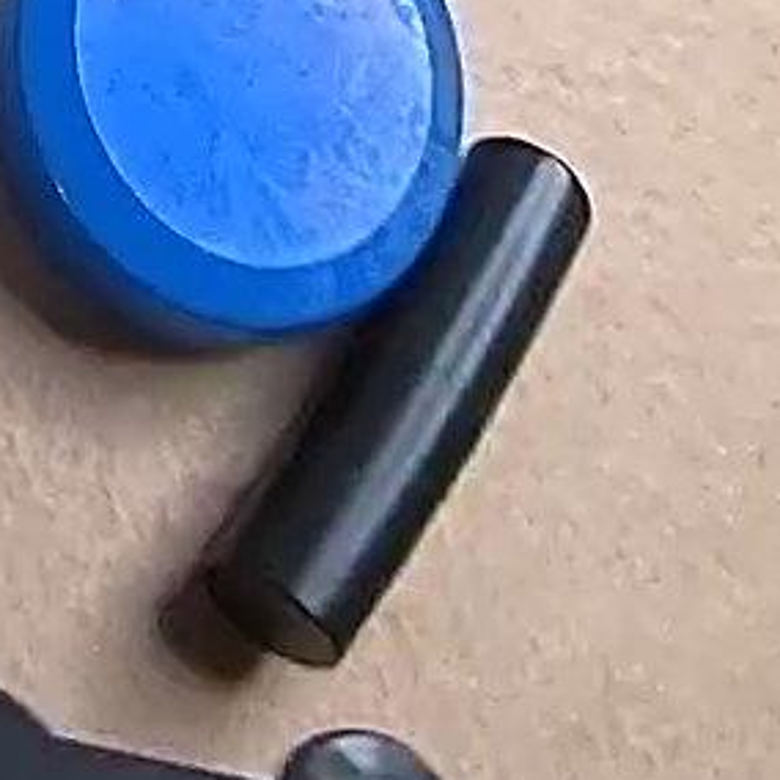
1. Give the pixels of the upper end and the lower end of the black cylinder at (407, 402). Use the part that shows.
(545, 152) and (250, 639)
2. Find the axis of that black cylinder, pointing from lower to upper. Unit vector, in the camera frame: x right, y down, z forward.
(0.50, -0.78, 0.39)
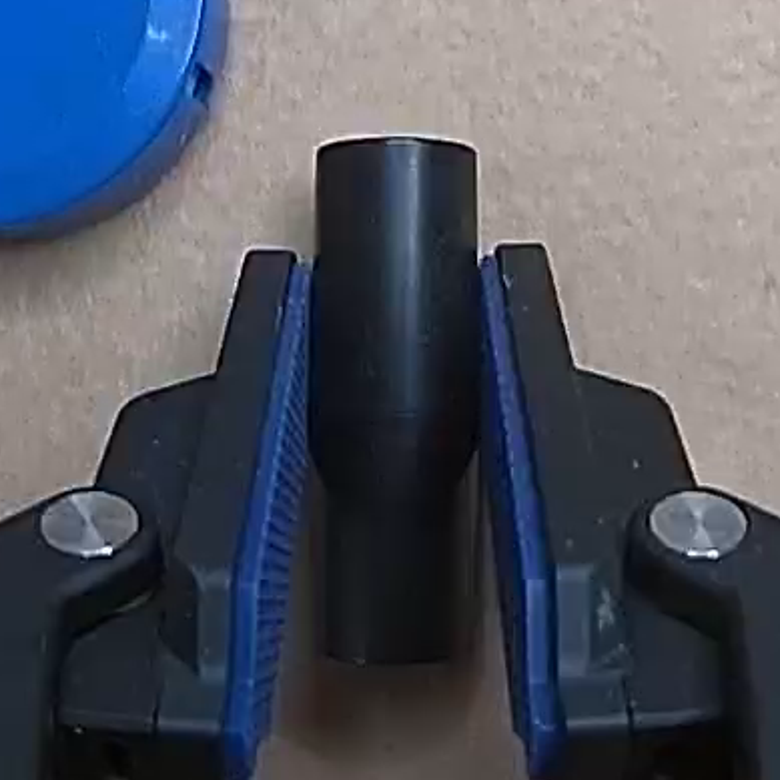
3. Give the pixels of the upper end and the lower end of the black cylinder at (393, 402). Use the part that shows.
(389, 137) and (398, 665)
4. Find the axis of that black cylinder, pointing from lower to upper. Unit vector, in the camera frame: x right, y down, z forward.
(-0.02, -1.00, -0.04)
